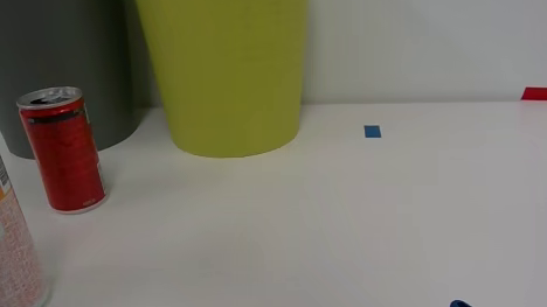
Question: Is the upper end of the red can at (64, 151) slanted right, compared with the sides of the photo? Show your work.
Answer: Ends: upper (45, 89); lower (82, 212)
Result: no

